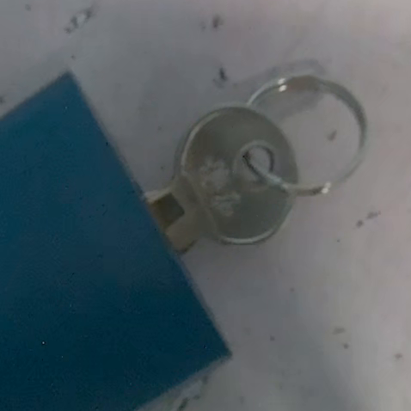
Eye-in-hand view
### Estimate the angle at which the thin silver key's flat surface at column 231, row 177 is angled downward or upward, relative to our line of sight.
4 degrees up

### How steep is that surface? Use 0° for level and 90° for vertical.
9 degrees

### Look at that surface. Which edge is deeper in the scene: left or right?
right

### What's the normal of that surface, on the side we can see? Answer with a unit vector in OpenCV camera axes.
[0.19, -0.02, -0.98]

